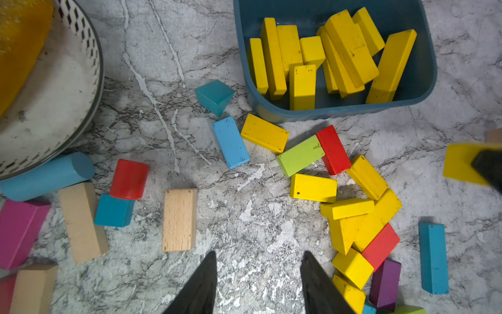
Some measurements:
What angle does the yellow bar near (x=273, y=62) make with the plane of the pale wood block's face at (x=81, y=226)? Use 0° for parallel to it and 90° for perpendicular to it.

2 degrees.

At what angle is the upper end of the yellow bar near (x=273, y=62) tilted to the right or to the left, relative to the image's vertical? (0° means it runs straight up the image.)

9 degrees to the left.

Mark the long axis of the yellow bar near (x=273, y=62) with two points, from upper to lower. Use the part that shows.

(x=266, y=17) and (x=279, y=99)

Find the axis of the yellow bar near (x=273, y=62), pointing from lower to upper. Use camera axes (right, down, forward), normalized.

[-0.16, -0.99, 0.04]

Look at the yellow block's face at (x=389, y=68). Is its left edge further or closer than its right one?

Further.

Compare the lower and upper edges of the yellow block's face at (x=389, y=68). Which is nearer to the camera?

The lower edge.

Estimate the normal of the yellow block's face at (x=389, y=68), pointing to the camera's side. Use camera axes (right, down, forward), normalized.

[-0.86, -0.12, -0.49]

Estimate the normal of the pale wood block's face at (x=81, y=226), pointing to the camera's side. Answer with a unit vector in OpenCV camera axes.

[0.14, -0.10, -0.99]

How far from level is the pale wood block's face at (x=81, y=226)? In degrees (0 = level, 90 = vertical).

1 degree.

